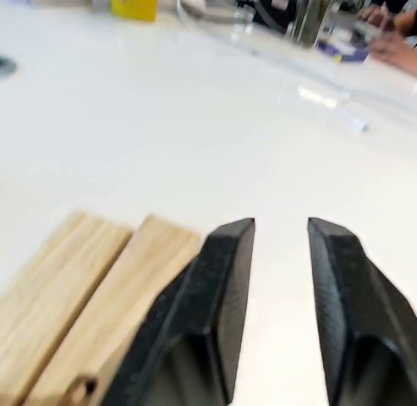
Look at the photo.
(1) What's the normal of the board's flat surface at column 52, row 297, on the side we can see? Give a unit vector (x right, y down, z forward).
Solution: x=-0.02, y=-0.67, z=-0.74
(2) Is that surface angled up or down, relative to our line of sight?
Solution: up
